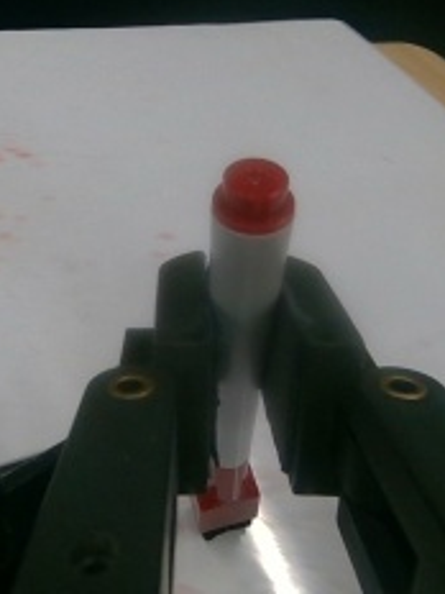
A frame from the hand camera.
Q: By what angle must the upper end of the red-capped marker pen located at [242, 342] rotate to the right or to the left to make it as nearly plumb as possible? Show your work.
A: Ends: upper [251, 159]; lower [232, 537]
Axis, lower to upper (right, down, forward): [0.01, -0.77, -0.64]
Up: [0.21, -0.64, -0.74]
Result: Turn it 14° to the right.
